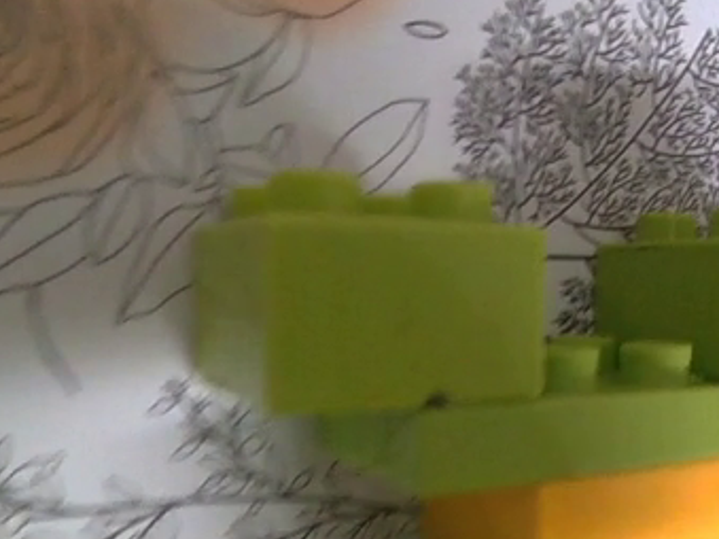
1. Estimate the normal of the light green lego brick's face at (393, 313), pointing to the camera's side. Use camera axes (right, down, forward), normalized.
[0.38, -0.02, -0.93]
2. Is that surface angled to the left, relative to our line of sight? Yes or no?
No
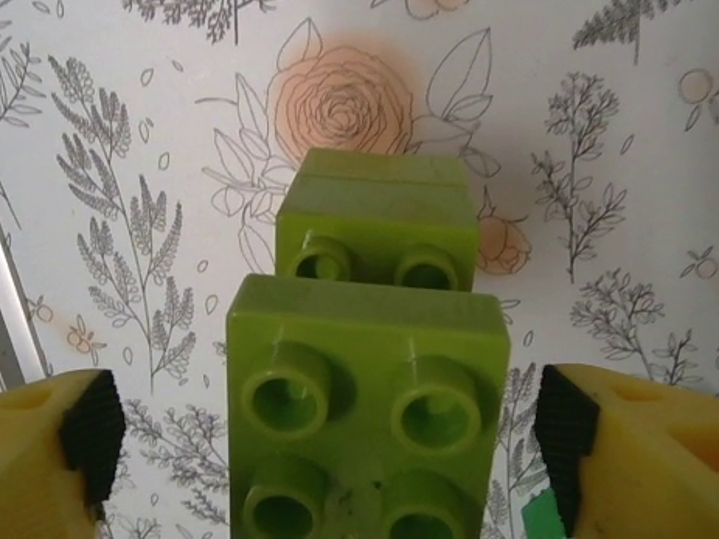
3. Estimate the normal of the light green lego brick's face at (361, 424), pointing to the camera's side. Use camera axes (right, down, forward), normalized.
[-0.04, 0.43, -0.90]
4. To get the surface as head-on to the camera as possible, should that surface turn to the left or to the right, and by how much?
Turn it 3 degrees right
